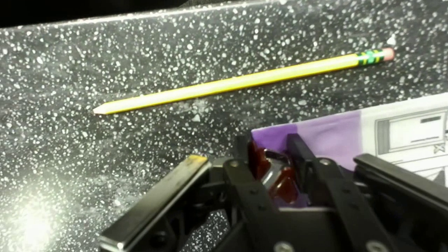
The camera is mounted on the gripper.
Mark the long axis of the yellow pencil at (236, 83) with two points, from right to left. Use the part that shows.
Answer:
(394, 52) and (93, 111)
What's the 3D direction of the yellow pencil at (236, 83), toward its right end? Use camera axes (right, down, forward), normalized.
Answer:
[0.98, -0.17, -0.13]
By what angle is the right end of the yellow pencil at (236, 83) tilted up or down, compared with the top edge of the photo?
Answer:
Up by 11°
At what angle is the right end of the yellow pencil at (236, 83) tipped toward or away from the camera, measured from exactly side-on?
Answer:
Toward by 4°
